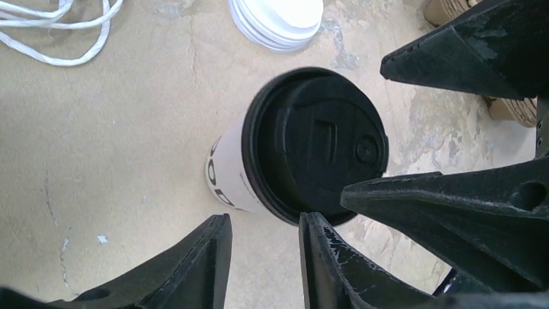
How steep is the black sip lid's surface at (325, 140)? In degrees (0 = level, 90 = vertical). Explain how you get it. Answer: Normal (right, down, forward): (0.48, -0.08, -0.87)
Up: (0.44, -0.18, -0.88)
Result: 6 degrees
